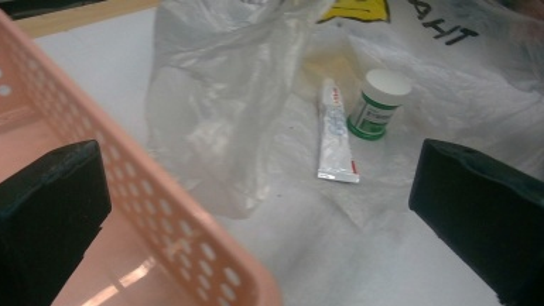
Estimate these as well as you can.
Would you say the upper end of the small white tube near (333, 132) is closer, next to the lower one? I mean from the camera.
Nope
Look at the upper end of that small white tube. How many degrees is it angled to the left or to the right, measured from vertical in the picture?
5° left
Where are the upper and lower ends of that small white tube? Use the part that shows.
(329, 79) and (337, 184)
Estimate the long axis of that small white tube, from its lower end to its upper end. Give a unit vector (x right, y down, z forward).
(0.05, -0.79, 0.61)
